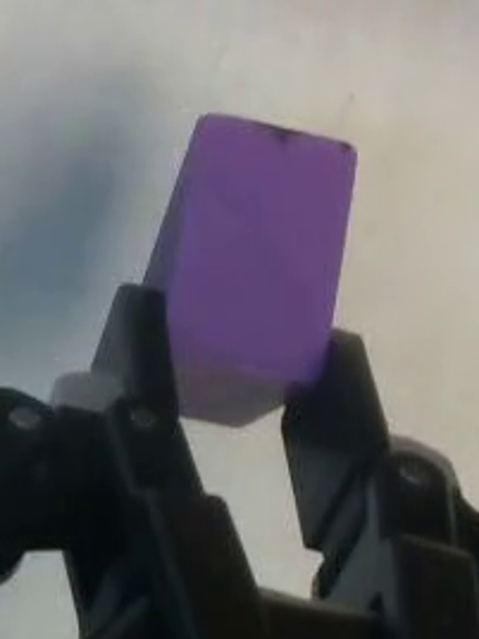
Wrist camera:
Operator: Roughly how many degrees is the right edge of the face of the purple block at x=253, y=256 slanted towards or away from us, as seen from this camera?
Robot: 16 degrees away from us
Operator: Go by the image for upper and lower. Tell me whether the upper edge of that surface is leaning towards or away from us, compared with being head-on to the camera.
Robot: Away from us
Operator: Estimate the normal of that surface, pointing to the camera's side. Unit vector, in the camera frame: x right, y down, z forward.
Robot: x=0.24, y=-0.40, z=-0.89
